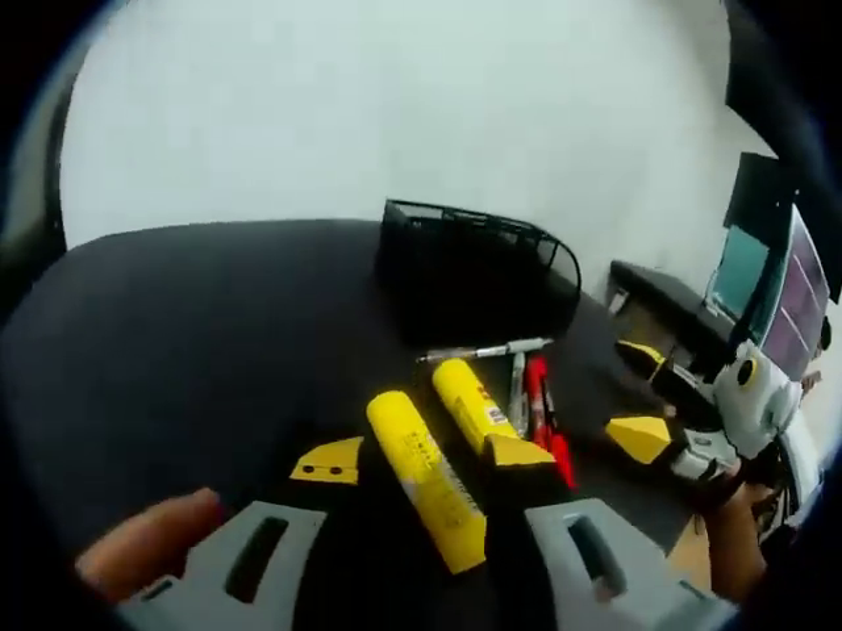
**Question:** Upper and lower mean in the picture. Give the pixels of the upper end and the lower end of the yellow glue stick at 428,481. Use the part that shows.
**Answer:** 381,394 and 481,563

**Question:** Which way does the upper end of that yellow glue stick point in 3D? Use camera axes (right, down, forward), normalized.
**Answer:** x=-0.44, y=-0.55, z=0.70

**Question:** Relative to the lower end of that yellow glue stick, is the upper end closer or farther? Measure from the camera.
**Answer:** farther

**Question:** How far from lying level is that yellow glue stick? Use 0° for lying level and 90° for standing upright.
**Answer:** 0 degrees

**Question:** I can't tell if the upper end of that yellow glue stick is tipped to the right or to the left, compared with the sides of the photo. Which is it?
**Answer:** to the left

